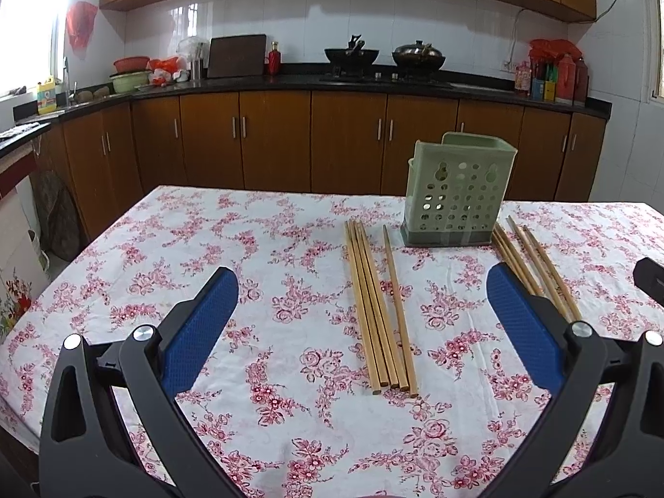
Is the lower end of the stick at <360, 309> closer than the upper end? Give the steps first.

Ends: lower <377, 394>; upper <345, 222>
Axis, upper to lower (right, down, forward): x=0.04, y=0.57, z=-0.82
Result: Yes

